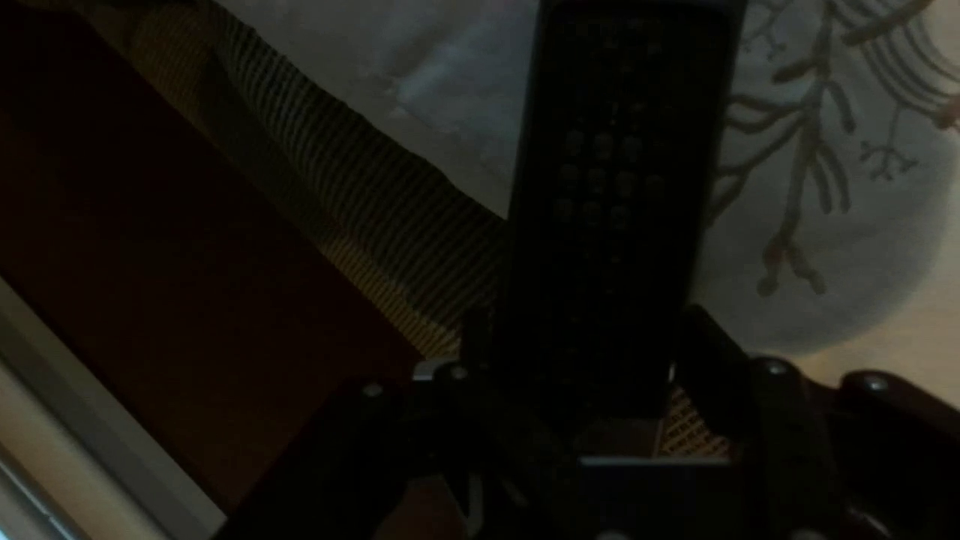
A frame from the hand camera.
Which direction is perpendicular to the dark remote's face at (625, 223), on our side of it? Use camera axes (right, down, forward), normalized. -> (-0.08, 0.20, -0.98)
